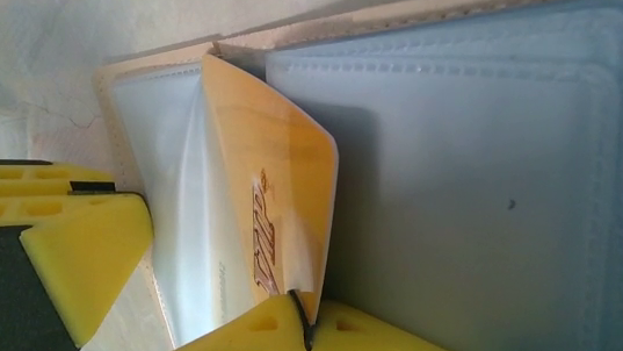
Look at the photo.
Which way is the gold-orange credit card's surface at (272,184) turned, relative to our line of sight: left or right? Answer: left
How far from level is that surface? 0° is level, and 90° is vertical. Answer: 11 degrees
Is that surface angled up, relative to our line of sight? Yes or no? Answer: no
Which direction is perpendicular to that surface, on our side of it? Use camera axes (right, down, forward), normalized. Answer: (-0.74, 0.22, -0.63)
